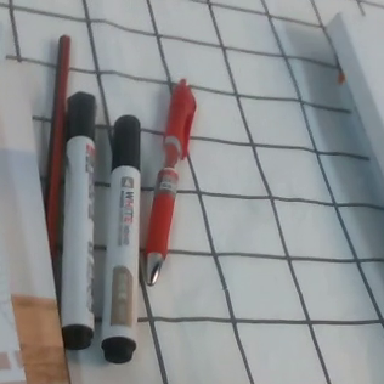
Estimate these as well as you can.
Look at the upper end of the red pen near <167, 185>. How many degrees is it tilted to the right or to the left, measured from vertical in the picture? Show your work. Ends: upper <187, 80>; lower <148, 284>
Result: 11° to the right
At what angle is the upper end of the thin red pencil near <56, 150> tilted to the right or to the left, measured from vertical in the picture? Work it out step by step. Ends: upper <64, 35>; lower <49, 256>
Result: 4° to the right
